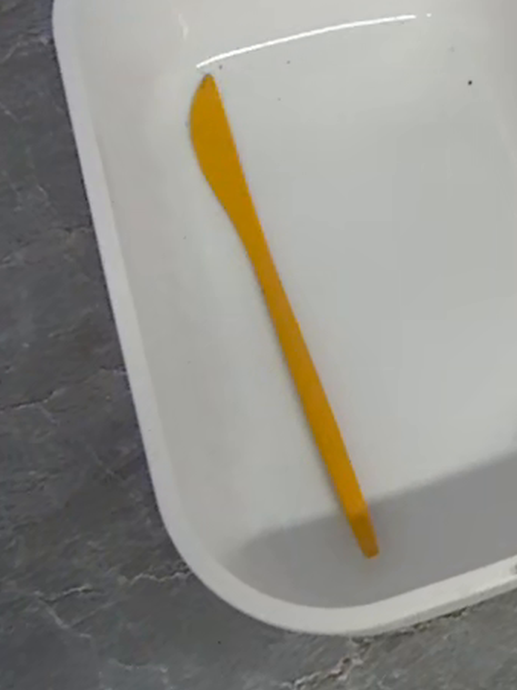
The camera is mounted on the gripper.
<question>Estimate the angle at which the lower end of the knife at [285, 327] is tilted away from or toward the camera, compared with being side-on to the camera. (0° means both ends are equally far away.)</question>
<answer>32 degrees toward</answer>
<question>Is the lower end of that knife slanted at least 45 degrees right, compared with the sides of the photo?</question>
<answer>no</answer>
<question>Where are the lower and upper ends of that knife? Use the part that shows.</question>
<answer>[375, 556] and [189, 80]</answer>
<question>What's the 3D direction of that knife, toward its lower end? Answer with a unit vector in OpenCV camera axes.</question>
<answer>x=0.31, y=0.81, z=-0.49</answer>
